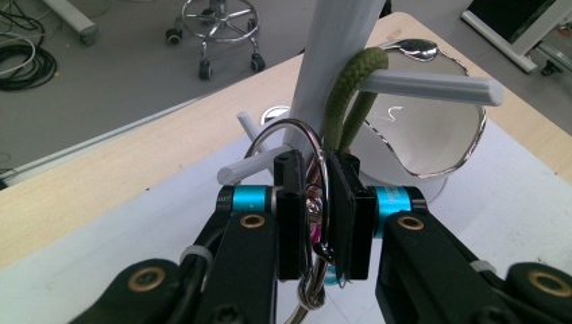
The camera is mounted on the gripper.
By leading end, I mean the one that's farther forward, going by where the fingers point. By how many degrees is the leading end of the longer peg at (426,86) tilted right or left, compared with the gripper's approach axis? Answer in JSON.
{"direction": "left", "degrees": 37}
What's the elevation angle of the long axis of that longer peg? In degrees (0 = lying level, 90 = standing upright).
33 degrees.
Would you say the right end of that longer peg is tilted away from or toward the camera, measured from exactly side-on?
Toward.
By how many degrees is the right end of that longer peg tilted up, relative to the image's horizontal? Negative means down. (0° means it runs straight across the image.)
-6
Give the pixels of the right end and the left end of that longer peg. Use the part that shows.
(504,94) and (360,79)
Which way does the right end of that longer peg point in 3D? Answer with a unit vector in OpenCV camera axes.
[0.60, 0.29, -0.74]
